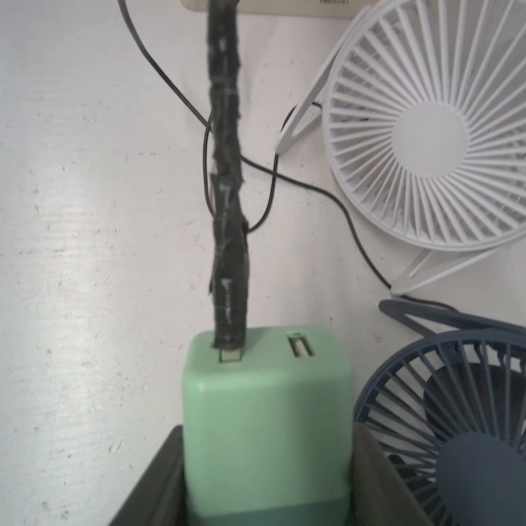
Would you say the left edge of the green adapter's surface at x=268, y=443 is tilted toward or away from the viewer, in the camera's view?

Toward

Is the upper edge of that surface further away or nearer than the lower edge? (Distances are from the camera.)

Nearer

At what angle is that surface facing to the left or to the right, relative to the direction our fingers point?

Right by 6 degrees

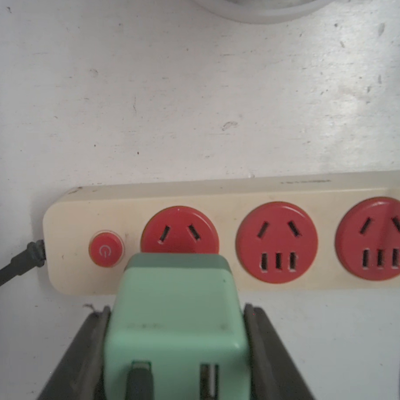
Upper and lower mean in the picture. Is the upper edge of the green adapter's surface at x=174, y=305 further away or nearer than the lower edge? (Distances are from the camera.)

Further away

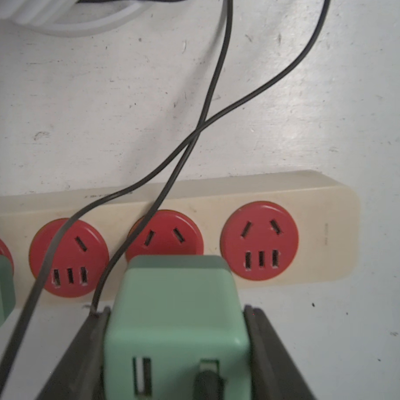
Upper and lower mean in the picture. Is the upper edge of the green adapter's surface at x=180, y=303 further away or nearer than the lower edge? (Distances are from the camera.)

Further away

